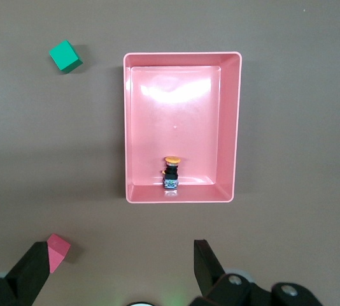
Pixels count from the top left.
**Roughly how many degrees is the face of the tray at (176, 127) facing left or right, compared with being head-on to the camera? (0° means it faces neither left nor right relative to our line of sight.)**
7° right.

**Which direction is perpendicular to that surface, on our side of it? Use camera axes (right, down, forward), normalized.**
x=0.10, y=0.20, z=-0.98

